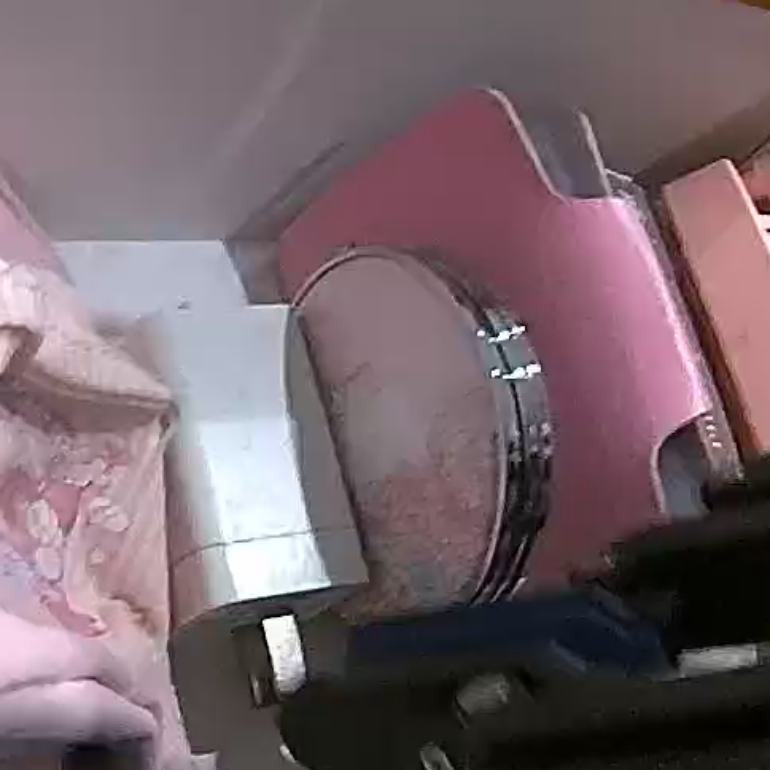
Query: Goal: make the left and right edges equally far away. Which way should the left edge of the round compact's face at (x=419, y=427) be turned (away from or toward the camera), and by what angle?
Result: Turn it toward the camera by 31°.
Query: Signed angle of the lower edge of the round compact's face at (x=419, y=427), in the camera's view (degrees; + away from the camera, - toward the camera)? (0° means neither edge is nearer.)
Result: -8
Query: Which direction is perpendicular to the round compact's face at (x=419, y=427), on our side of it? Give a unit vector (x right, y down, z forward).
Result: [-0.53, -0.15, -0.84]
